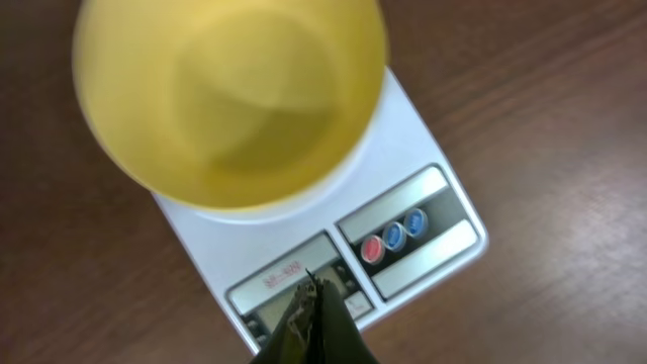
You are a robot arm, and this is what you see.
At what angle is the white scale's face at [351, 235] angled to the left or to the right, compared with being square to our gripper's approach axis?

3 degrees right

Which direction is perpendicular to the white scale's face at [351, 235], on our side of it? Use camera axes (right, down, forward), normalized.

x=0.05, y=0.05, z=-1.00

